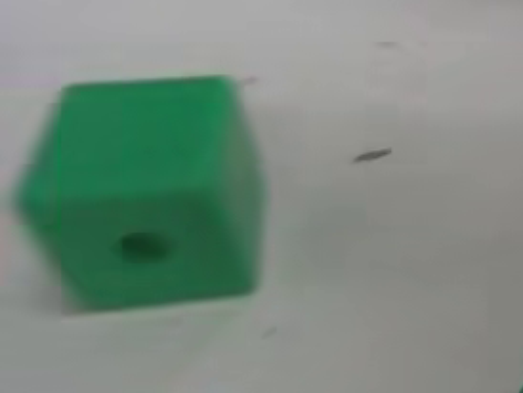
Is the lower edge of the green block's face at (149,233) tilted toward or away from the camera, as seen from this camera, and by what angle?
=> 46 degrees away
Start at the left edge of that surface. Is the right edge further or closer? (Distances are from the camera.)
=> closer
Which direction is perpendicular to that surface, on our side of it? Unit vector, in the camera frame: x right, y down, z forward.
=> (-0.08, 0.68, -0.73)
